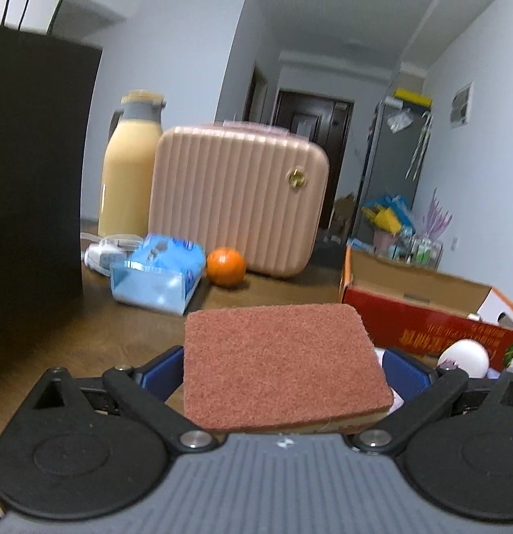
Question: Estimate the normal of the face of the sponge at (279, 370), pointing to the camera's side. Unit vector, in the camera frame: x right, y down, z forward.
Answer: [0.05, -0.84, -0.54]

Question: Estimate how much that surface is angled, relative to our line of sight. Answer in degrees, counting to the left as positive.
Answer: -7

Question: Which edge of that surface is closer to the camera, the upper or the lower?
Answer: lower

